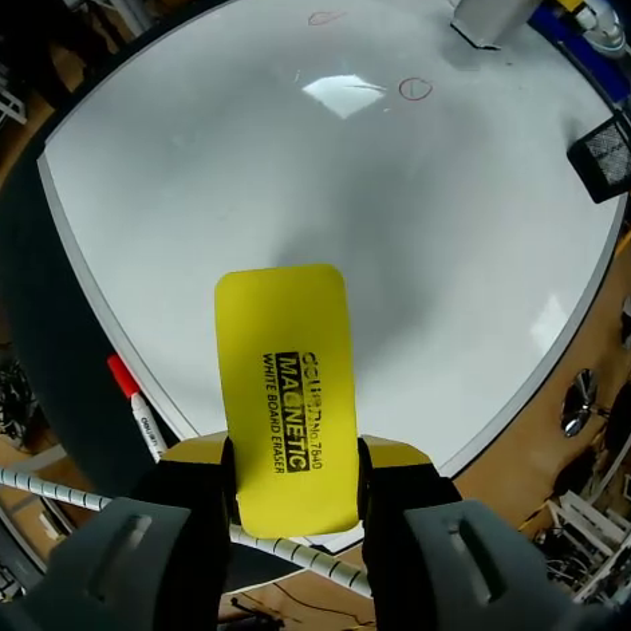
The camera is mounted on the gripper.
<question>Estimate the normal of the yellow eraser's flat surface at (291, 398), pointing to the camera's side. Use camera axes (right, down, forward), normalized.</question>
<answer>(0.08, -0.14, -0.99)</answer>
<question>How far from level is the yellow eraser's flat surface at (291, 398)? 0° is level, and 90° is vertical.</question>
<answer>9 degrees</answer>
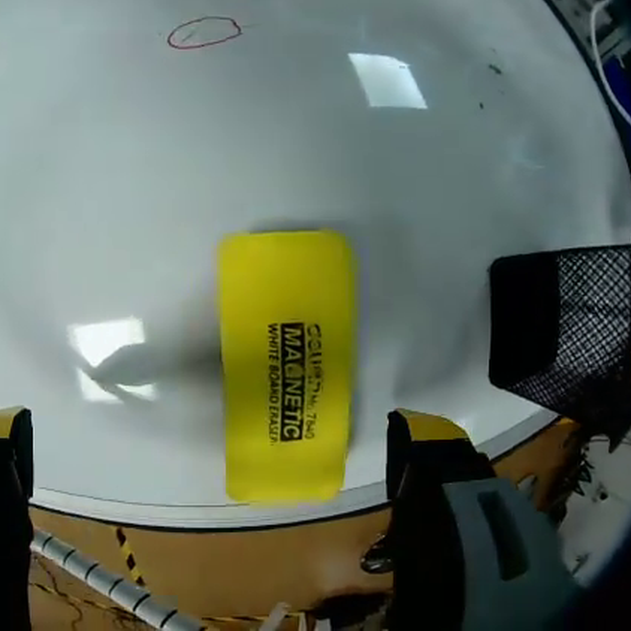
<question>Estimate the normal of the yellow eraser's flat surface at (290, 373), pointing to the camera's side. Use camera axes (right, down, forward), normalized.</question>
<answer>(0.20, 0.08, -0.98)</answer>
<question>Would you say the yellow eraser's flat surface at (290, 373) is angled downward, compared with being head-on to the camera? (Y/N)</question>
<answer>Y</answer>
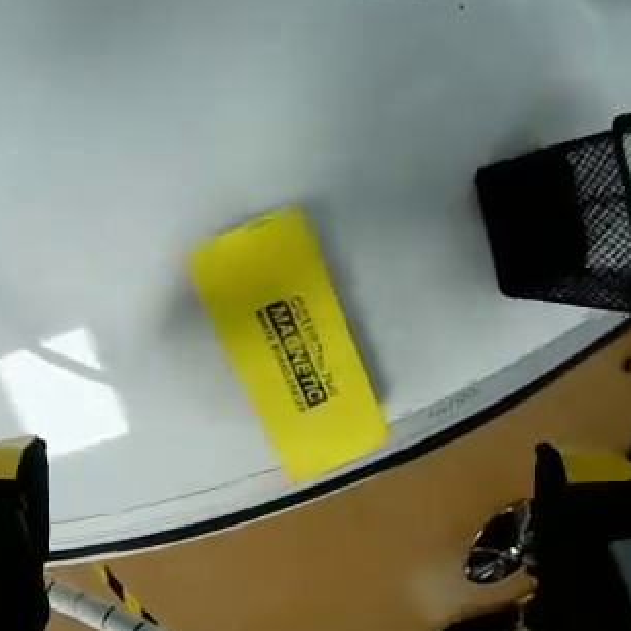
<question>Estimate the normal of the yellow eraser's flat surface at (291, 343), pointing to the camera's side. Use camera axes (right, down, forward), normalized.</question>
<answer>(0.19, 0.15, -0.97)</answer>
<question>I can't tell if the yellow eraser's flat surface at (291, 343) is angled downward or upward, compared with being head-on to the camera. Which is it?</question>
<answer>downward</answer>
